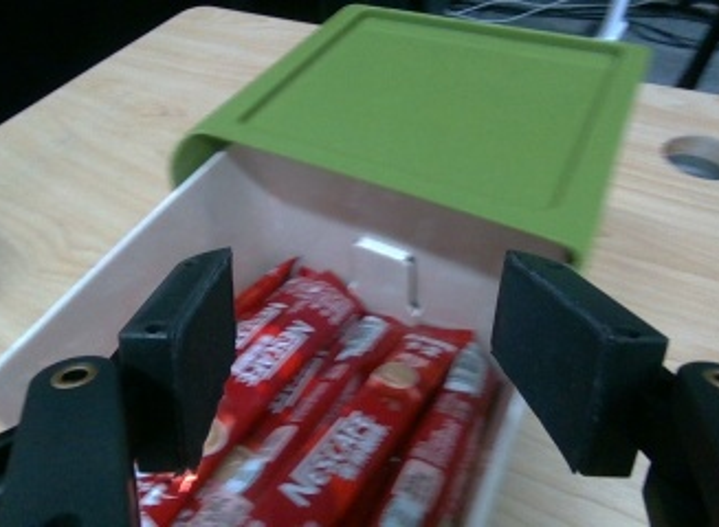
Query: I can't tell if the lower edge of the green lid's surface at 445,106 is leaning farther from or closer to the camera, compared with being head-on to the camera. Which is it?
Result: closer to the camera
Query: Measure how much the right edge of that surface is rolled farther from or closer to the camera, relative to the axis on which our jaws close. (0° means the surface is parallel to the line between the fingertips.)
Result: closer to the camera by 6 degrees
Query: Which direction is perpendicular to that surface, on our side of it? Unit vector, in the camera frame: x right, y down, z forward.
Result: x=-0.03, y=-0.65, z=-0.76
